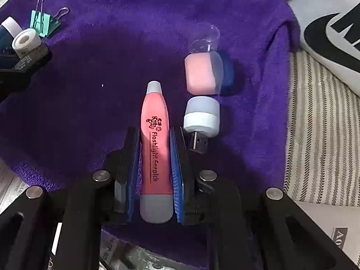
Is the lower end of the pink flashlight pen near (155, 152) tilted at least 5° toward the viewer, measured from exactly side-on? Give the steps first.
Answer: Ends: lower (158, 223); upper (152, 81)
Axis, upper to lower (right, down, forward): x=0.10, y=0.88, z=-0.47
Result: Yes
